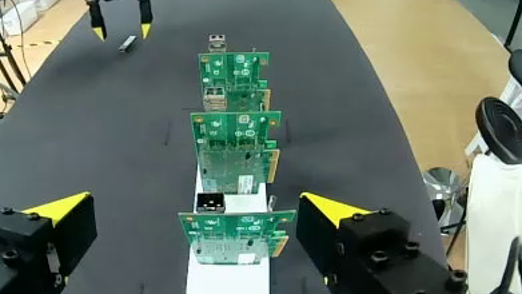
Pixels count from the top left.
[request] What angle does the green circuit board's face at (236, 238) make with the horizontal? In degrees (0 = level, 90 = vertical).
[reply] 90°.
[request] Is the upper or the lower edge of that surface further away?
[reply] The lower edge.
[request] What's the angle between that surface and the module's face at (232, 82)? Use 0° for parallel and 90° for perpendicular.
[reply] 1°.
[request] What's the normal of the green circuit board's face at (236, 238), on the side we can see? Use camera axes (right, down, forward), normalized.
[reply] (0.07, 0.80, -0.60)
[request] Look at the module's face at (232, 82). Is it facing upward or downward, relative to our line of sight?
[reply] Downward.
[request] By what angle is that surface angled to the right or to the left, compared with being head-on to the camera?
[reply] 2° to the right.
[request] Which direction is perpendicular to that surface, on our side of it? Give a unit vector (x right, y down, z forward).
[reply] (0.08, 0.79, -0.61)
